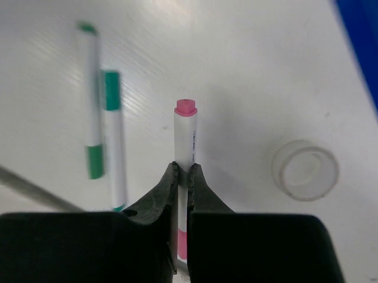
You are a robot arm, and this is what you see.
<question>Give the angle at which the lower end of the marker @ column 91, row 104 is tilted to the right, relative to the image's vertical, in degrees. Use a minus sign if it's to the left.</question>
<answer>3</answer>
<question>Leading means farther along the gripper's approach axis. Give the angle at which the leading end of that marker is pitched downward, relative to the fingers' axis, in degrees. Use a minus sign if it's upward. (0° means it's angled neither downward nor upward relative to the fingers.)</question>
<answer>-57</answer>
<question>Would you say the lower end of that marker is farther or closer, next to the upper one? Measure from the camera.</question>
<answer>Farther.</answer>
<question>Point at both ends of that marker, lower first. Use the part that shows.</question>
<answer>column 95, row 178 and column 87, row 22</answer>
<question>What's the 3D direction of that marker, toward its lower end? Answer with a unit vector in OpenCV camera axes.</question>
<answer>(-0.07, 0.95, 0.30)</answer>
